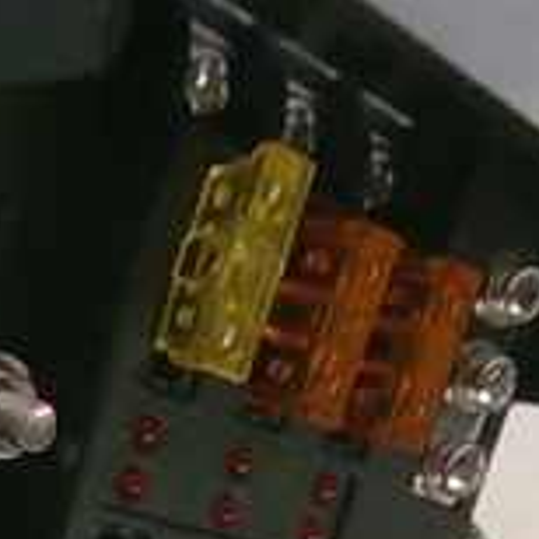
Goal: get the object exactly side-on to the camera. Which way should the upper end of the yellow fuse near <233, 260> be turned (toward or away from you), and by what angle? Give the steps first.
Ends: upper <279, 144>; lower <190, 370>
Axis, lower to upper (right, down, forward): x=0.38, y=-0.91, z=0.15
Result: Turn it toward me by 8 degrees
